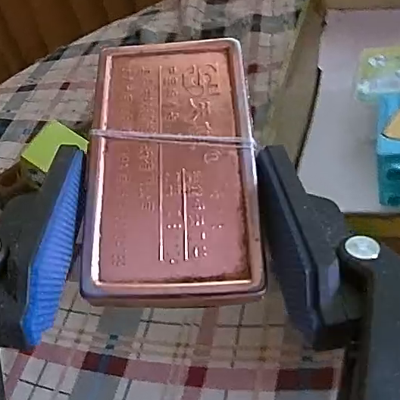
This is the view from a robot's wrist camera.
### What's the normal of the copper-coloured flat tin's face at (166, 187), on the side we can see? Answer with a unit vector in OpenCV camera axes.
x=-0.06, y=-0.36, z=-0.93

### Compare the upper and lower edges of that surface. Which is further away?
The upper edge.

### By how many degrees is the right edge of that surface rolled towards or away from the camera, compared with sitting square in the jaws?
Towards the camera by 7 deg.

